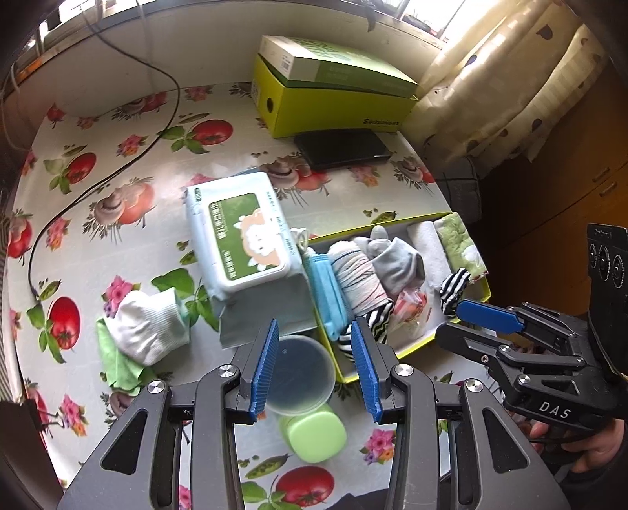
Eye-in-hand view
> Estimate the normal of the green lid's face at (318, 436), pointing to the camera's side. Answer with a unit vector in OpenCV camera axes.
[0.26, -0.38, -0.89]
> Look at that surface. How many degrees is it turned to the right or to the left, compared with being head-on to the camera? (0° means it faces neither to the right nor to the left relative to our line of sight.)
17 deg right.
